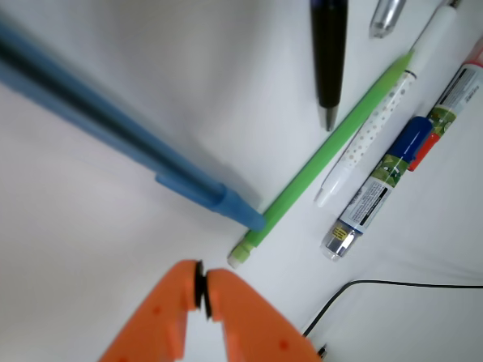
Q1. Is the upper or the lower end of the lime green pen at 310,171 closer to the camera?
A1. lower

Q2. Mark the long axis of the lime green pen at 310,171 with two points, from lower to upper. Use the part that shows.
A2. 230,265 and 411,51

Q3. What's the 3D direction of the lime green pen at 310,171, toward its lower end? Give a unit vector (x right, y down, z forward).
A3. x=-0.65, y=0.76, z=-0.11

